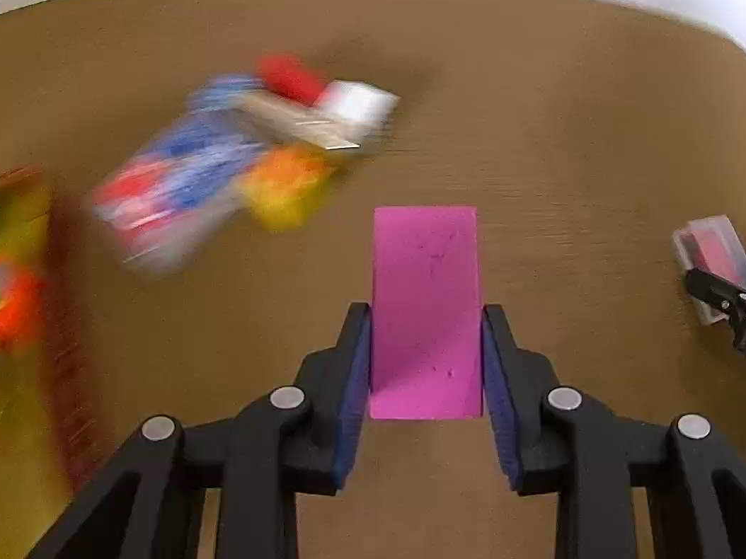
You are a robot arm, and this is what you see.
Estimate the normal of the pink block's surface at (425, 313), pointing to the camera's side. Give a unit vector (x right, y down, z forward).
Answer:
(-0.10, -0.17, -0.98)
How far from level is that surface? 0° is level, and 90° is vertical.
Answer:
15°.
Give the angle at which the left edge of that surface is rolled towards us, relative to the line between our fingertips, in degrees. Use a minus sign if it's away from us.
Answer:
1
